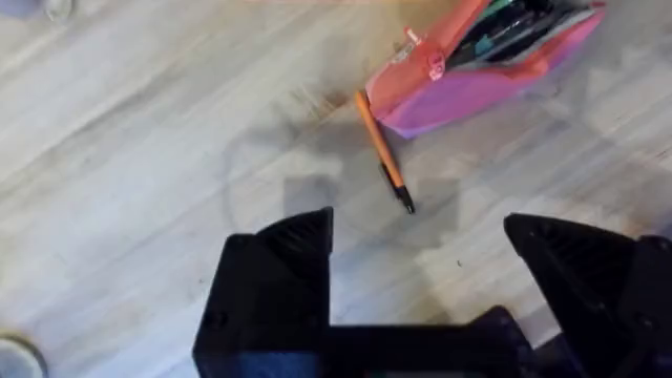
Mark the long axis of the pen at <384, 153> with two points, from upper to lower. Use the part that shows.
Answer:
<356, 92> and <411, 213>
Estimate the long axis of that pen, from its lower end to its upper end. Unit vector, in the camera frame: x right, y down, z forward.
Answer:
x=-0.42, y=-0.91, z=-0.05
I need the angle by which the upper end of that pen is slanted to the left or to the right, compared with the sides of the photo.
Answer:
24 degrees to the left
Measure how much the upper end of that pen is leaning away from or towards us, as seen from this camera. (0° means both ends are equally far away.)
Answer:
1 degree towards us
